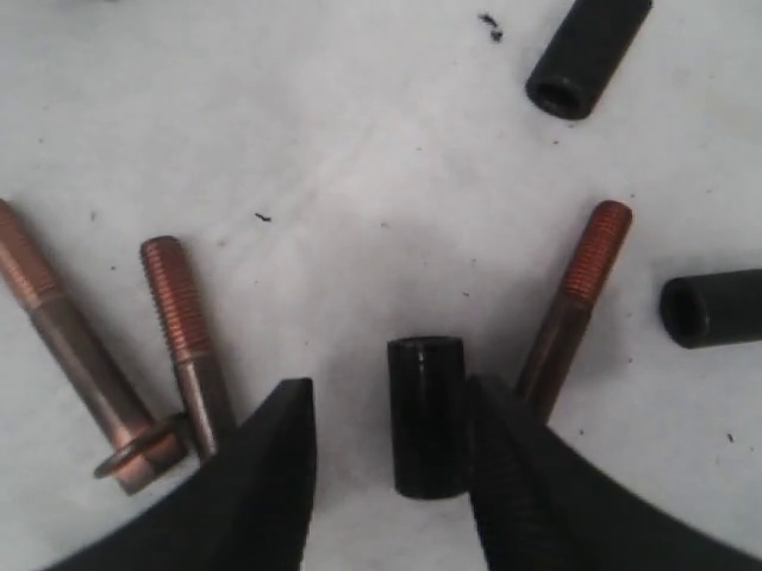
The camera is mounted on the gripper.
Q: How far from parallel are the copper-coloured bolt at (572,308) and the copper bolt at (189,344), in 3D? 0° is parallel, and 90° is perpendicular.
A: 45°
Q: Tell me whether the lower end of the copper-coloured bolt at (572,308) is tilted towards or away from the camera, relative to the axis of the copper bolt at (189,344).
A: towards
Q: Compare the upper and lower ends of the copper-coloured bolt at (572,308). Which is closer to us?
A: lower
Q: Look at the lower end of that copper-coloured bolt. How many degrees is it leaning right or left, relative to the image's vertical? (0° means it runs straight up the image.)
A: 24° left
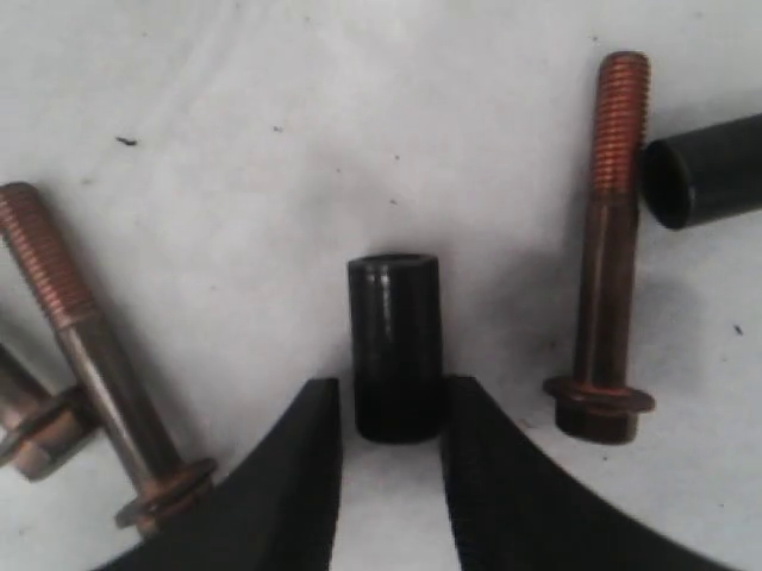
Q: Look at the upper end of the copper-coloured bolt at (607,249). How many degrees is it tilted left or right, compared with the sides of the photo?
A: 4° right
